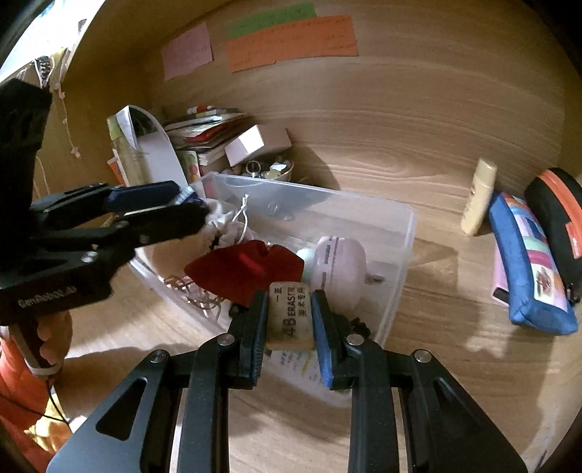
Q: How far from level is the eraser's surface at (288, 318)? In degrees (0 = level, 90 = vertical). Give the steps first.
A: Normal (right, down, forward): x=0.05, y=-0.80, z=-0.59
Up: x=-0.13, y=-0.76, z=-0.63
Result: 11 degrees
